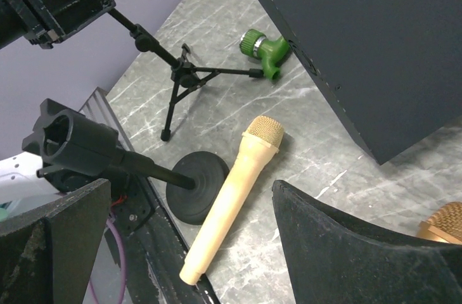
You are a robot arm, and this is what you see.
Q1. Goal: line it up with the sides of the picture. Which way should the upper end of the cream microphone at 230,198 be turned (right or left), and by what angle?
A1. Turn it 28 deg left

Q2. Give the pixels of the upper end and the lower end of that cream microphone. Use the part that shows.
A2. 272,119 and 185,282

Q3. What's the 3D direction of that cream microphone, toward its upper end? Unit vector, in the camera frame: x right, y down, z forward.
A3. (0.46, -0.89, -0.05)

